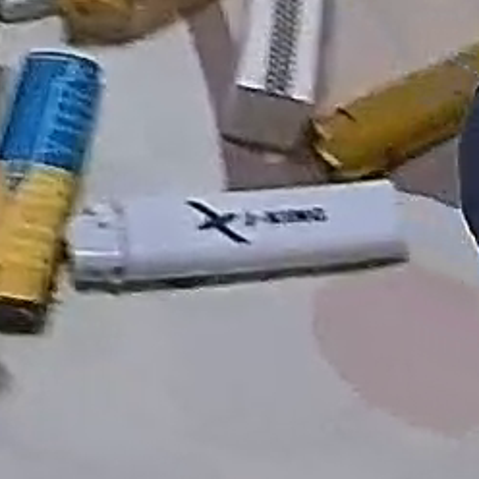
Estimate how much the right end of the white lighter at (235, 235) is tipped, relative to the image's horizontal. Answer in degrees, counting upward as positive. 5
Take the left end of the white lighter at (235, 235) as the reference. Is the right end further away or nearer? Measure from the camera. Further away.
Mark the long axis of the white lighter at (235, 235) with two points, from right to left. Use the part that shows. (402, 218) and (66, 246)
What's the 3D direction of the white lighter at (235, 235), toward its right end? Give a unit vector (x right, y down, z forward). [0.98, -0.07, 0.20]
